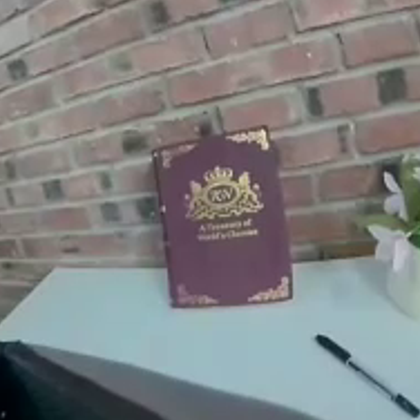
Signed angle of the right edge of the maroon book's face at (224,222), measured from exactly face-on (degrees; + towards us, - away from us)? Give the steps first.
Normal (right, down, forward): x=-0.06, y=-0.03, z=-1.00
Result: 1
